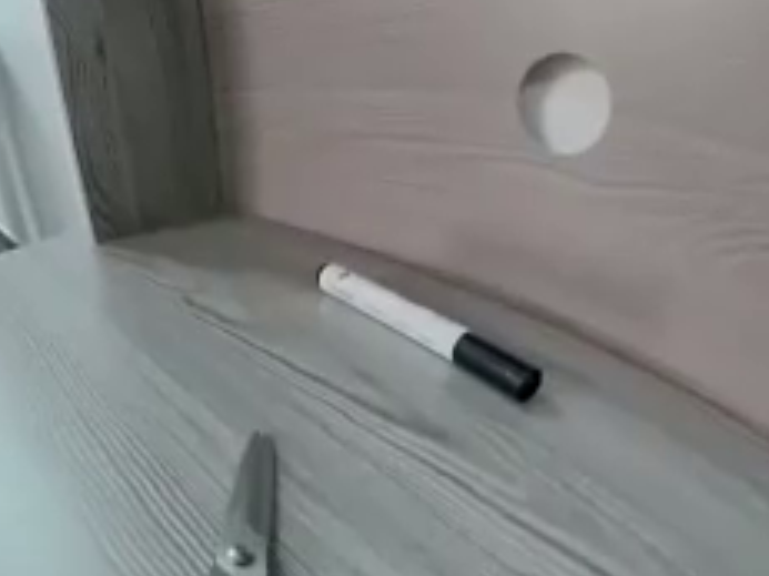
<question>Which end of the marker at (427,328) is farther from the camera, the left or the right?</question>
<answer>left</answer>
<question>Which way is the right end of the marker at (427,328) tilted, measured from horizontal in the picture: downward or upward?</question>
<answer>down</answer>
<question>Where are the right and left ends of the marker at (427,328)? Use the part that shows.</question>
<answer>(535,390) and (320,273)</answer>
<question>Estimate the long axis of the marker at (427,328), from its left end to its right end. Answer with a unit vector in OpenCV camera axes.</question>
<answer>(0.66, 0.32, -0.68)</answer>
